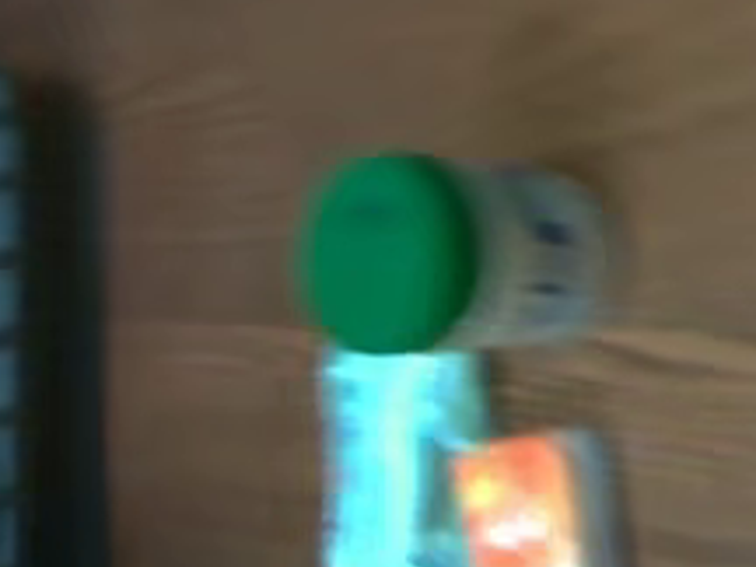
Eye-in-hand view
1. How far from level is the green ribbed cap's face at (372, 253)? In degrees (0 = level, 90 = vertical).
2 deg
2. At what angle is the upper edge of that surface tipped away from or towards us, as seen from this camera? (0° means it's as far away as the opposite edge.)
0 deg
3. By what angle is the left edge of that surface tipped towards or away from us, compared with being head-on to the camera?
52 deg away
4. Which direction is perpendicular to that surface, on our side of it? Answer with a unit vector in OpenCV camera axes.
[-0.78, 0.02, -0.62]
